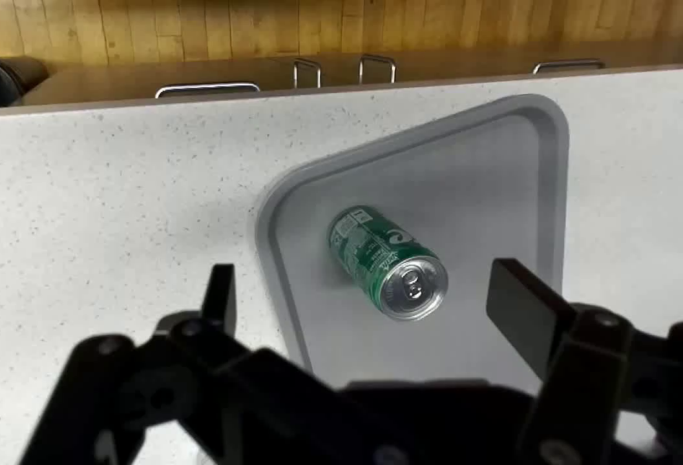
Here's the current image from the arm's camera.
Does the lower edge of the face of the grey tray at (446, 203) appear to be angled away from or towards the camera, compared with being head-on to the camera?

away

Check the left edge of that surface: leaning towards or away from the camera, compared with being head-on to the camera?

towards

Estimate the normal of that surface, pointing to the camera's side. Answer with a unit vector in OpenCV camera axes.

[0.38, 0.40, -0.83]

